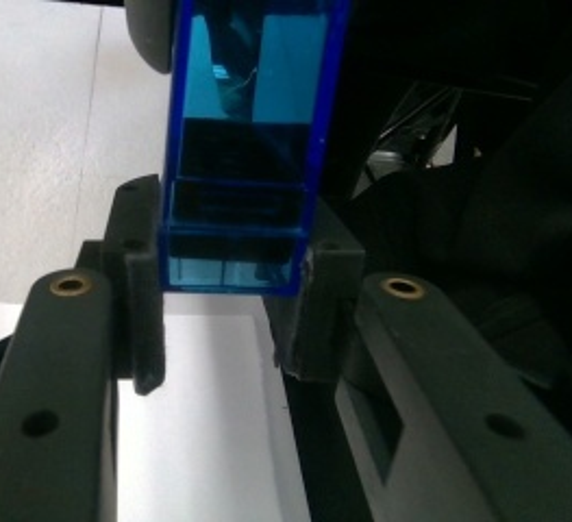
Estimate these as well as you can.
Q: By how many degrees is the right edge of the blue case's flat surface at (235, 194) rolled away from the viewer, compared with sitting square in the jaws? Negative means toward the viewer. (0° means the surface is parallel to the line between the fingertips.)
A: -4
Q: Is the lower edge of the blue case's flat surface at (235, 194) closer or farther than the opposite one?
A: farther
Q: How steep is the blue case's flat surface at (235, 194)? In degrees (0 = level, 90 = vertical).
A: 58 degrees
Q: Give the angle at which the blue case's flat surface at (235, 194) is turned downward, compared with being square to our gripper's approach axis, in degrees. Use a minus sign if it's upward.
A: 0
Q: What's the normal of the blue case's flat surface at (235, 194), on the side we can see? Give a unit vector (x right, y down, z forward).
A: [0.14, 0.30, -0.94]
